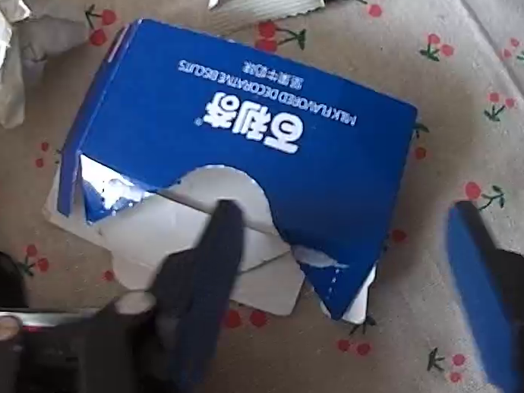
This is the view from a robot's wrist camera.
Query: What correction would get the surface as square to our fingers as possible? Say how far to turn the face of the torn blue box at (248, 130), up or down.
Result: turn it 33 deg down
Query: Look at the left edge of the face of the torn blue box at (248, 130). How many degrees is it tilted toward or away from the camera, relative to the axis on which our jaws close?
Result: 9 deg toward the camera
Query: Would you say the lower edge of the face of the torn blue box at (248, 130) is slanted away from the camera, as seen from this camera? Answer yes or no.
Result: no
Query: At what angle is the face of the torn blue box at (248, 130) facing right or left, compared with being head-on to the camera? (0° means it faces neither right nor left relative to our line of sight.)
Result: 2 deg left
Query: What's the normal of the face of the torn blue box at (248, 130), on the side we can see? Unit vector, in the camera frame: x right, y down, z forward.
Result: (0.00, -0.09, -1.00)
